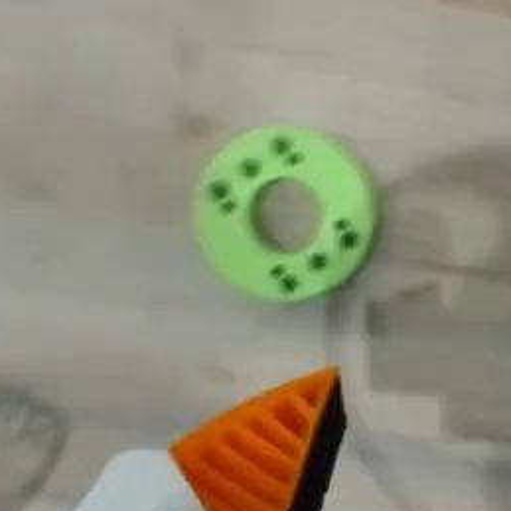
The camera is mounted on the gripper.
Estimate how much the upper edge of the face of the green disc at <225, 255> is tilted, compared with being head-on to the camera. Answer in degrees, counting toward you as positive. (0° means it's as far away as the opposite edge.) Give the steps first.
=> Normal (right, down, forward): x=-0.22, y=0.05, z=-0.97
Result: 3
